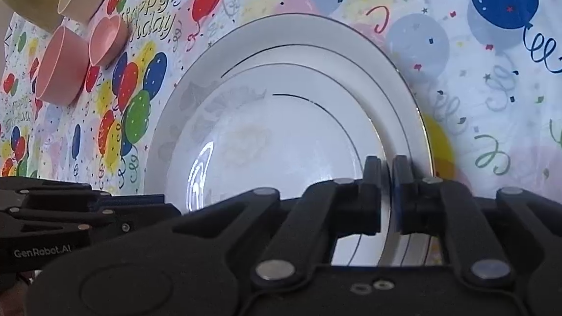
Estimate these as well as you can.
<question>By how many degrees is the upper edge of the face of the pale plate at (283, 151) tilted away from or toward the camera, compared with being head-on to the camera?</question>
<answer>7 deg away</answer>
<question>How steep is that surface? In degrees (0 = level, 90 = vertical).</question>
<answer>4 deg</answer>
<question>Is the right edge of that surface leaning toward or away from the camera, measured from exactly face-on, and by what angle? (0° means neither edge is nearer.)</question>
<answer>37 deg toward</answer>
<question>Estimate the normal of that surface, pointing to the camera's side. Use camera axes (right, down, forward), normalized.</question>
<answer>(-0.60, -0.08, -0.79)</answer>
